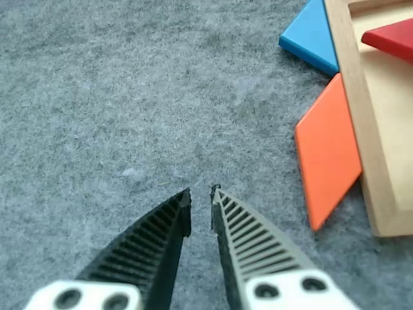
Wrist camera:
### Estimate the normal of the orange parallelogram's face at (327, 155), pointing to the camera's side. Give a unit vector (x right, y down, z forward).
x=-0.17, y=-0.21, z=-0.96

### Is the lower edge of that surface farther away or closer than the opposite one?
closer

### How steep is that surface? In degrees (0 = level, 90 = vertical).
1 degree

